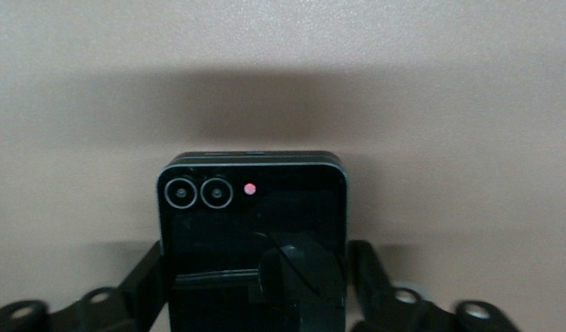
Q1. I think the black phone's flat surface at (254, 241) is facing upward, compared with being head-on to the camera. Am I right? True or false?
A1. False

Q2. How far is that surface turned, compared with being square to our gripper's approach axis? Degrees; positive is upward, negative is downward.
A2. -5

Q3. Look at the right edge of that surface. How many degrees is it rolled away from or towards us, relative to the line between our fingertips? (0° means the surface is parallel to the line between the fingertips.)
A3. Towards by 1 degree

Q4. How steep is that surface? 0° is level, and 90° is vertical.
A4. 3 degrees

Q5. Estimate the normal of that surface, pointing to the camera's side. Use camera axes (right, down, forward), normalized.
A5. (-0.03, 0.29, -0.96)

